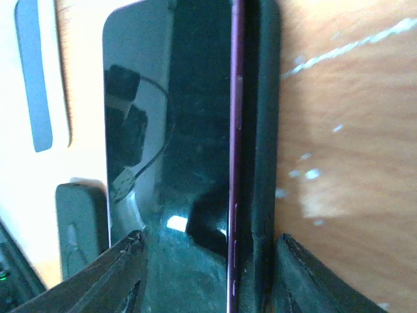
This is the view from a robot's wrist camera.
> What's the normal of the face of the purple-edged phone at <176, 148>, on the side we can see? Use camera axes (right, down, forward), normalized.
[-0.59, 0.11, -0.80]
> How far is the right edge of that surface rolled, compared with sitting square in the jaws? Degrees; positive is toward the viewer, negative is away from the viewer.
35
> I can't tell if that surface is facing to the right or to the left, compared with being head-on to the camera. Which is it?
left
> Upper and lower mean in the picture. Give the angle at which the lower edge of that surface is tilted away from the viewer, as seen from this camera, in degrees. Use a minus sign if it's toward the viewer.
7
